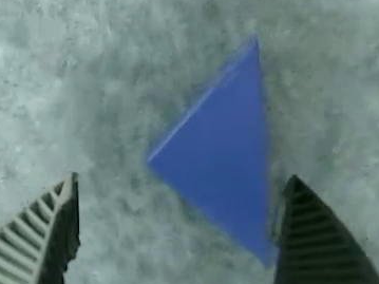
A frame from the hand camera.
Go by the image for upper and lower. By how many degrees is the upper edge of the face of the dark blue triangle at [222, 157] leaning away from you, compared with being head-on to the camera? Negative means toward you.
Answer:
-10
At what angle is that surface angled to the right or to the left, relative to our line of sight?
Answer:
to the right by 10 degrees
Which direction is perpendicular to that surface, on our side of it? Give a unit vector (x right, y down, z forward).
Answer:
[0.11, 0.14, -0.98]
